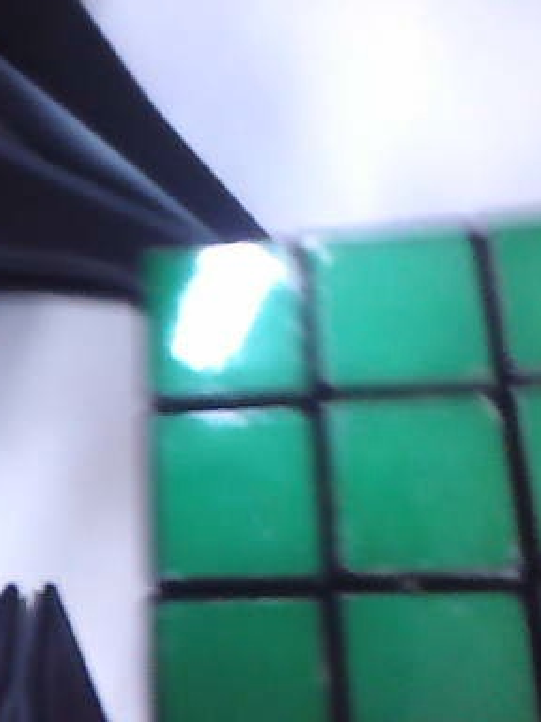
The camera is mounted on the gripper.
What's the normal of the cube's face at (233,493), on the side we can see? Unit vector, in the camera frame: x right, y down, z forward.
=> (-0.08, -0.20, -0.98)
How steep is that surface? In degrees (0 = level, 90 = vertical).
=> 2°
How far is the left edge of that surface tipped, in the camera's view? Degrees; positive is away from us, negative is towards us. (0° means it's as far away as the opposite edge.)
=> 7
